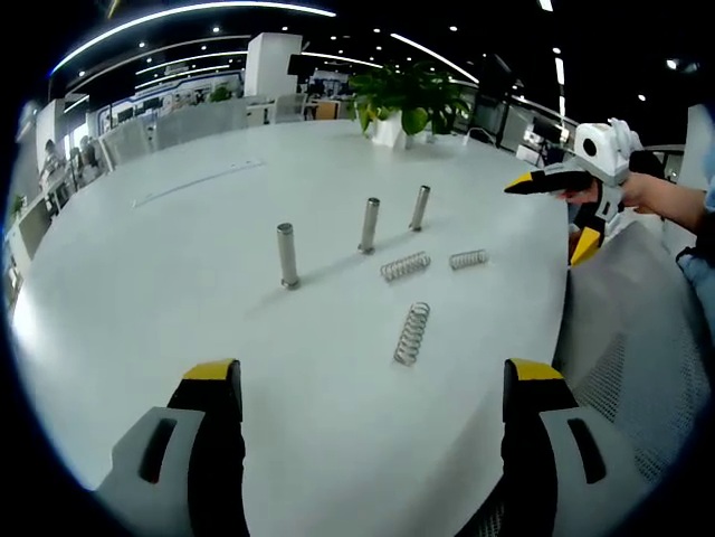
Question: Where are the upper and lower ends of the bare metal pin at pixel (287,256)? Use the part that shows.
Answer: (284,223) and (291,289)

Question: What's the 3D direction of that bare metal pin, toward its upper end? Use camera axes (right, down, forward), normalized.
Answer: [0.10, -0.73, -0.67]

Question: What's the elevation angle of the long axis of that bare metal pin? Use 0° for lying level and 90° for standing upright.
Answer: 89°

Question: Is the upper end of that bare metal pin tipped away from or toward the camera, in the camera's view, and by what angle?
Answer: 40° toward

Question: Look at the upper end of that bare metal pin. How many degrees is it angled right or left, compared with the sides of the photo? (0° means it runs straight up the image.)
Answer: 6° left

